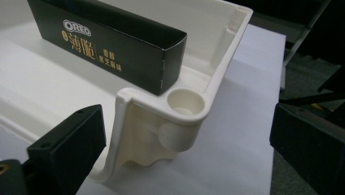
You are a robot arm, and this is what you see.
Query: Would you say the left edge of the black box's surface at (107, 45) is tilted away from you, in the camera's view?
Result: yep
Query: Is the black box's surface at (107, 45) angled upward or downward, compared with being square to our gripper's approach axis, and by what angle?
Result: down by 22°
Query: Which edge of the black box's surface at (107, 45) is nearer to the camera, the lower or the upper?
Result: upper
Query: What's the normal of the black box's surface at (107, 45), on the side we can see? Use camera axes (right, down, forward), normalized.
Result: [-0.47, 0.56, -0.68]
